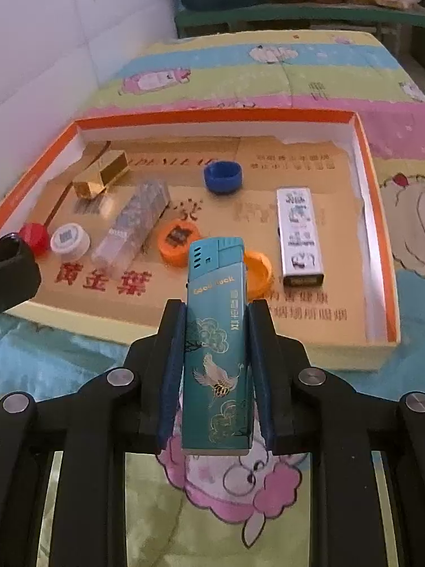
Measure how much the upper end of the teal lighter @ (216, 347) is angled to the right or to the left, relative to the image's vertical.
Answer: to the right by 1°
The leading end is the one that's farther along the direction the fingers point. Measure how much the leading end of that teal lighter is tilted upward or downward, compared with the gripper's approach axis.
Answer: upward by 41°
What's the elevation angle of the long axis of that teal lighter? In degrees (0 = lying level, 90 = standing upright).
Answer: 12°
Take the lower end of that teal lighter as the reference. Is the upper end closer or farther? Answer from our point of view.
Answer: farther
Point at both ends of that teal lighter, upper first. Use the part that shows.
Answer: (218, 236) and (214, 456)
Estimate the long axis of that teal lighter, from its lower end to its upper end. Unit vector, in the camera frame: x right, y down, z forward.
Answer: [0.02, -0.91, 0.40]
